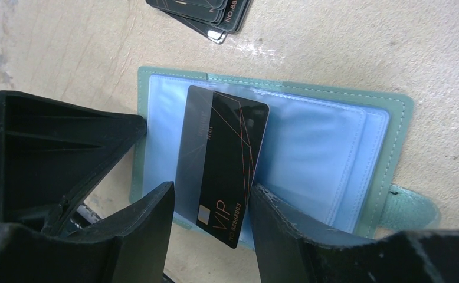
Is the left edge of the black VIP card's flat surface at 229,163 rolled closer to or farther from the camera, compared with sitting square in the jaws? Farther
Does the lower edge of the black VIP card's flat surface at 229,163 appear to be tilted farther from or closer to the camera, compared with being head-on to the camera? Farther
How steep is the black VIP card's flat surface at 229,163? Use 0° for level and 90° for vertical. 6 degrees
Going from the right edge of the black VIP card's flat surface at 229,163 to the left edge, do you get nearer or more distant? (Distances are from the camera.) More distant
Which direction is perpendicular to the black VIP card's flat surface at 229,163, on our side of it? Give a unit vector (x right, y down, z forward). x=-0.50, y=0.13, z=-0.85
